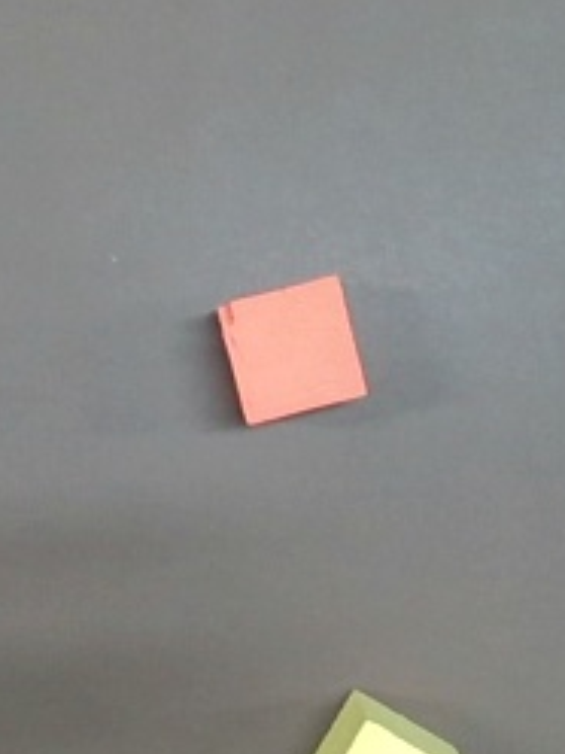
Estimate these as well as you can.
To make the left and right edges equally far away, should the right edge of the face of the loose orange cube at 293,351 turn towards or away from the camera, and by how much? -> Turn it towards the camera by 3°.
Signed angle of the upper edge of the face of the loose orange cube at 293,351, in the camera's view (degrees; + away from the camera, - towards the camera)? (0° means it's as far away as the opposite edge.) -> 1
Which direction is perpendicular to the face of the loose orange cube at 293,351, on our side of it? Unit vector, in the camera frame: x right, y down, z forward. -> [0.04, 0.00, -1.00]
